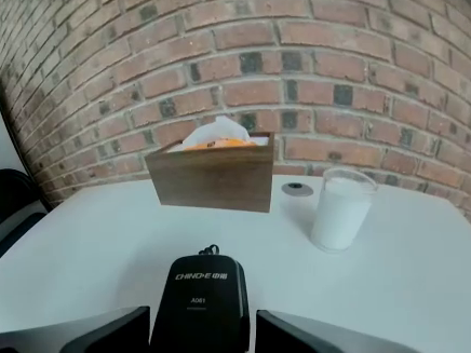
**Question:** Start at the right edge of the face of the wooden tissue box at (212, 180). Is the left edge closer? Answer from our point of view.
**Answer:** No.

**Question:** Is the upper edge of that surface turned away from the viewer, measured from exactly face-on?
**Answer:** No.

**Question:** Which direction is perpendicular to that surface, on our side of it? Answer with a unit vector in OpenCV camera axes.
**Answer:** x=-0.20, y=0.37, z=-0.91

